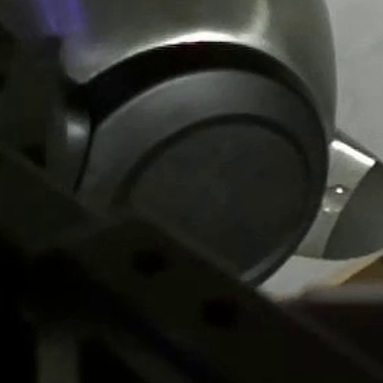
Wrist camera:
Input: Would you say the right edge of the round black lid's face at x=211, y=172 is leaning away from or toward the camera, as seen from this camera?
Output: away from the camera
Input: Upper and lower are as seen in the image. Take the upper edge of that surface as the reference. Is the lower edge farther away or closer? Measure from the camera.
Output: farther away
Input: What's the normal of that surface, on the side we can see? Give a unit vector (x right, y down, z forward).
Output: x=0.40, y=0.52, z=-0.75
